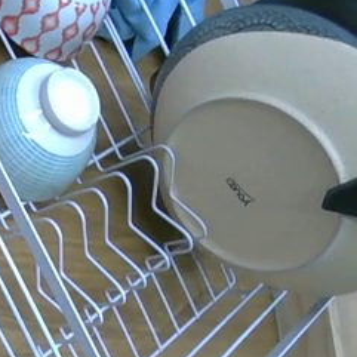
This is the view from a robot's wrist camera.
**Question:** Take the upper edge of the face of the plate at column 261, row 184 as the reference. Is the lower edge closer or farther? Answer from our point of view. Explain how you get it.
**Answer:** Normal (right, down, forward): [-0.58, 0.40, -0.71]
Result: farther

